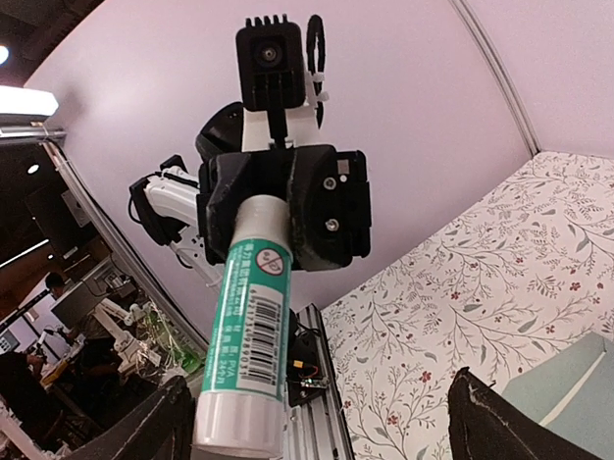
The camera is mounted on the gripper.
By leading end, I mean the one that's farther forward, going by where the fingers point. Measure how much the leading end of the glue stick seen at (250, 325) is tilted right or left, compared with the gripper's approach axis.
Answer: 2 deg right.
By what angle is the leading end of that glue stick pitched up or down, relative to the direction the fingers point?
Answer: 21 deg up.
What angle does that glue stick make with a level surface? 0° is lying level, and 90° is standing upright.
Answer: 22 deg.
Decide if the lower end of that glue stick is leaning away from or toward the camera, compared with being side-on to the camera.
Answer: Toward.
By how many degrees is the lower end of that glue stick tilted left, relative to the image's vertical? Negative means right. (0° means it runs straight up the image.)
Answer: 8
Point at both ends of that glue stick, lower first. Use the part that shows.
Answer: (235, 456) and (270, 196)
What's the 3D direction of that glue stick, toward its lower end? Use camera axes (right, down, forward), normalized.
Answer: (-0.03, 0.73, -0.68)
